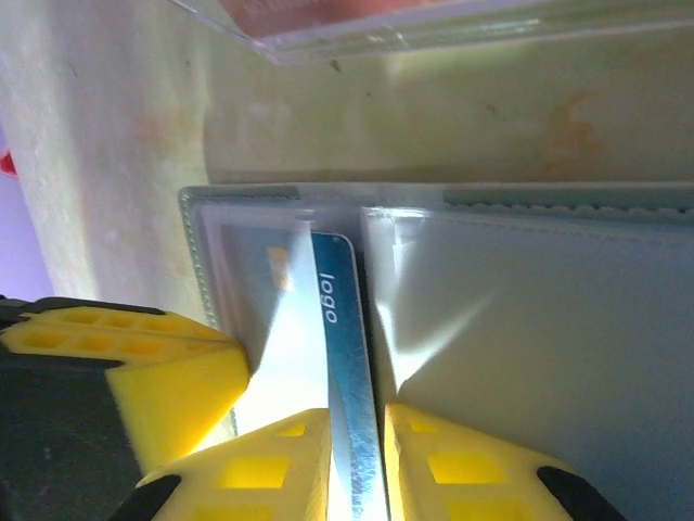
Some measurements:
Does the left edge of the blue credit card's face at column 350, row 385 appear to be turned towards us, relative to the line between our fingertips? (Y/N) N
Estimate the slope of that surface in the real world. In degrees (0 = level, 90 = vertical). 9°
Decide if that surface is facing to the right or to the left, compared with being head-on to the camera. left
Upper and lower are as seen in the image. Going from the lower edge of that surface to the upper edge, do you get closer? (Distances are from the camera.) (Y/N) Y
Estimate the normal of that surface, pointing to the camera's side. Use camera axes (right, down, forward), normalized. (-0.59, 0.29, -0.76)
